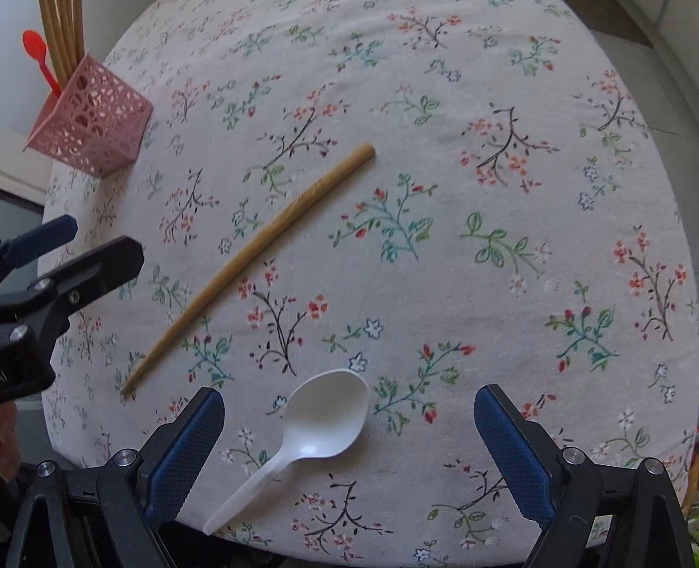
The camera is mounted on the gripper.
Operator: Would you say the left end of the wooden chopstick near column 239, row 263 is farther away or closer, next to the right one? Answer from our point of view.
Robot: farther away
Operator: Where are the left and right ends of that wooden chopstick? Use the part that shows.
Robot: column 122, row 394 and column 371, row 145
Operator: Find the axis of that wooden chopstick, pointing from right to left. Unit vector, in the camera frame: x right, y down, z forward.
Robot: (-0.76, 0.64, 0.12)
